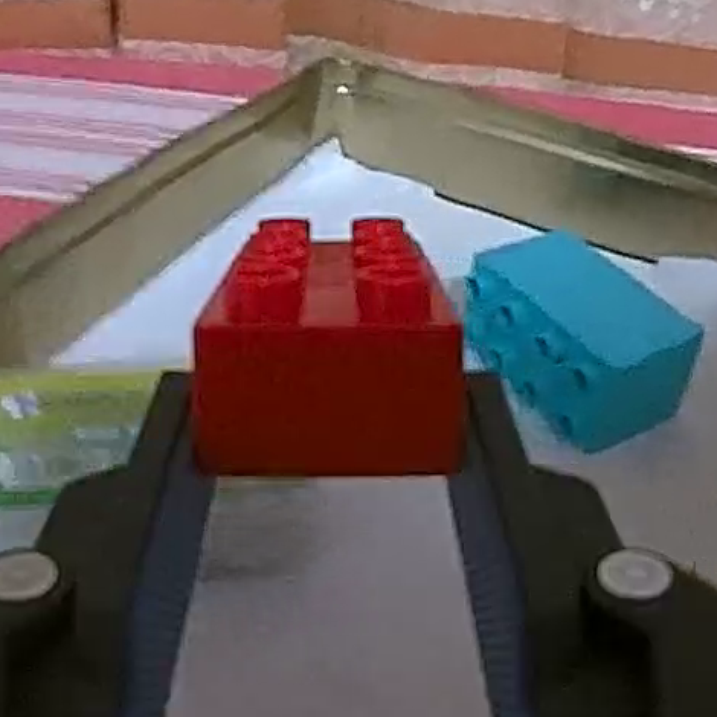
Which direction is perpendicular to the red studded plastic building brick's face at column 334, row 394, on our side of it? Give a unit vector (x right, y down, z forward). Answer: (0.04, 0.33, -0.94)
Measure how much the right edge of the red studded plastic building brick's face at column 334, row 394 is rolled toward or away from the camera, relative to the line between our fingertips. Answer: 0°
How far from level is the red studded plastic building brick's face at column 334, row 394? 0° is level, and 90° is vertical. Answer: 72°
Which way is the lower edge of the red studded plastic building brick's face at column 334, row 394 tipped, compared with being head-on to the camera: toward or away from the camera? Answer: Away from the camera
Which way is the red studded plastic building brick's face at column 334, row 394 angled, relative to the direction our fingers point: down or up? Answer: Up
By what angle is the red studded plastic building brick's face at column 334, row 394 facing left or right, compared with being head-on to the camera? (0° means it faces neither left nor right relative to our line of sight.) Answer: Right by 1°
